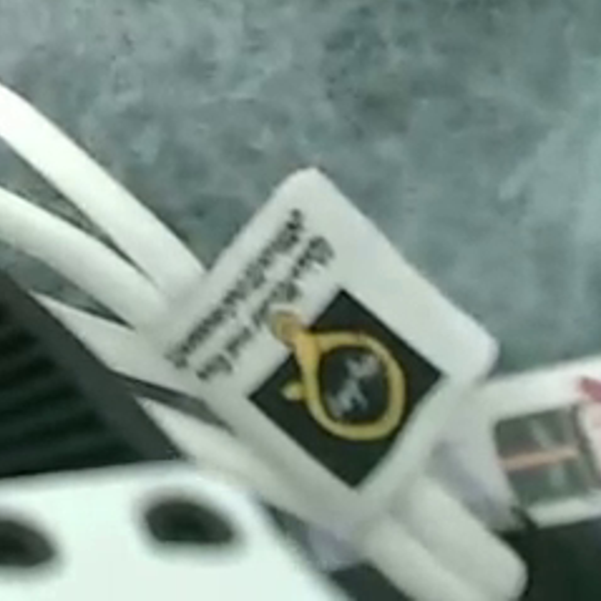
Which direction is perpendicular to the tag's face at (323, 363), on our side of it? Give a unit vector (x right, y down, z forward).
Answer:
[0.16, 0.08, -0.98]
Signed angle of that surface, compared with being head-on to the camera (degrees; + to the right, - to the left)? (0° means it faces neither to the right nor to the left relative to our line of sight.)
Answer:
10
